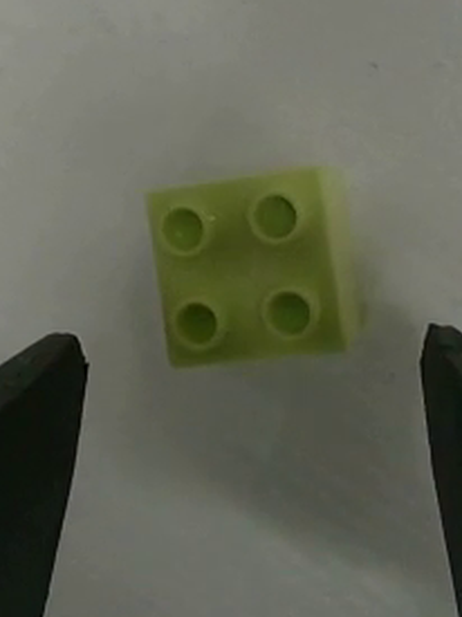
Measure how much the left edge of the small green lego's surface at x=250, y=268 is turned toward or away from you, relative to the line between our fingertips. Away by 12 degrees.
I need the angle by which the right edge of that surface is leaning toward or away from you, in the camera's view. Toward by 15 degrees.
